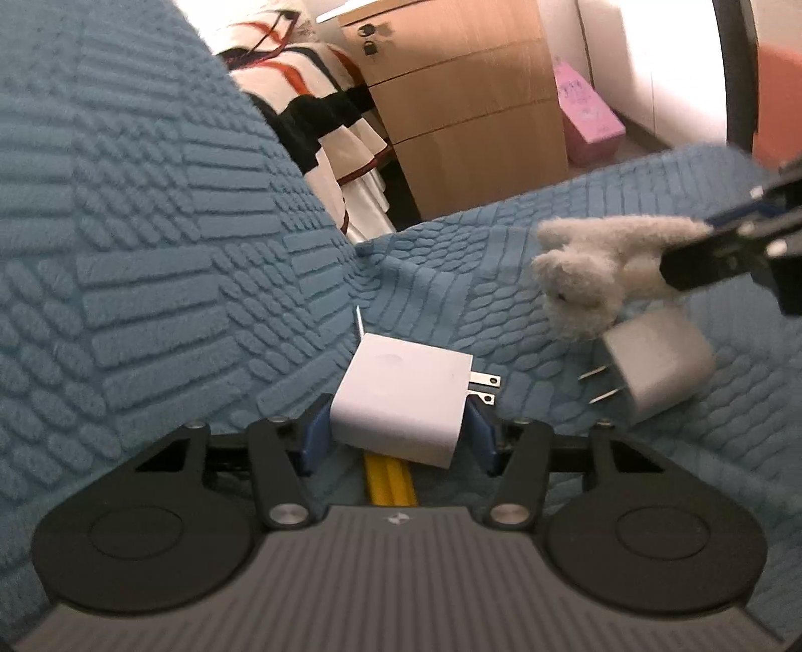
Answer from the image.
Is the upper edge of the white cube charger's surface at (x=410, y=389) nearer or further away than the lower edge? further away
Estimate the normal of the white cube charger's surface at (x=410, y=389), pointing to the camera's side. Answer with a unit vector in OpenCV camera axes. (0.08, -0.70, -0.71)
